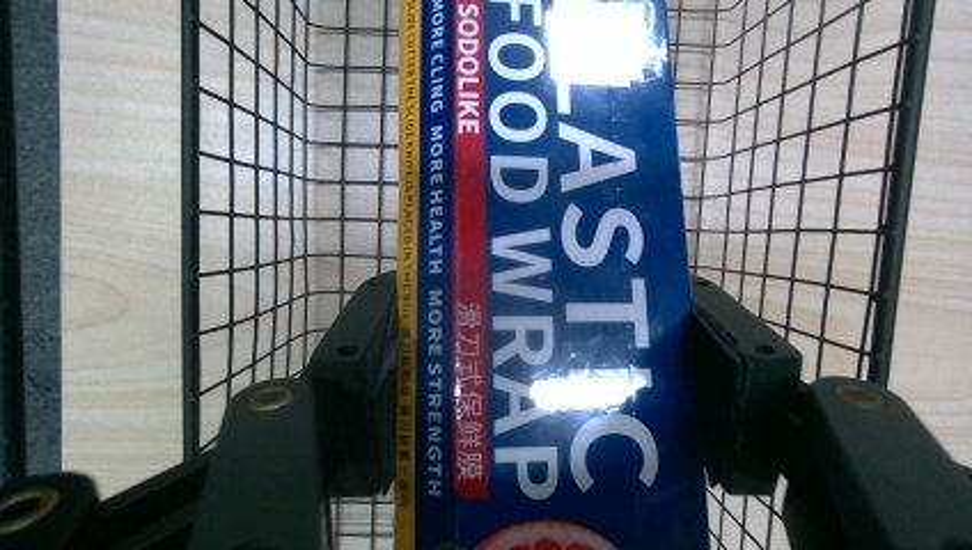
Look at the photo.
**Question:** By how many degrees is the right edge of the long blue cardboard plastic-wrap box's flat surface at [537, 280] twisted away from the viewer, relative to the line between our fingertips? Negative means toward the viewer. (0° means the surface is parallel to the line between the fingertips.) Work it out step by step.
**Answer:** Normal (right, down, forward): x=0.07, y=-0.14, z=-0.99
Line between the fingertips: x=1.00, y=0.00, z=0.00
Result: 4

